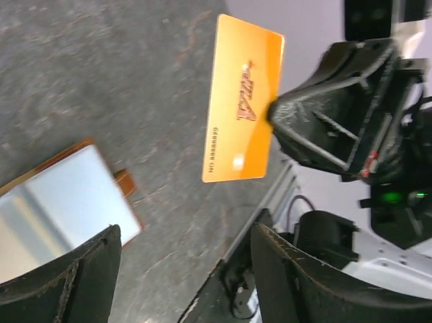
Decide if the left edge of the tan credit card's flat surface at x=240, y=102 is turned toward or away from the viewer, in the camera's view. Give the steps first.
Normal (right, down, forward): [0.63, 0.16, -0.76]
Result: Toward
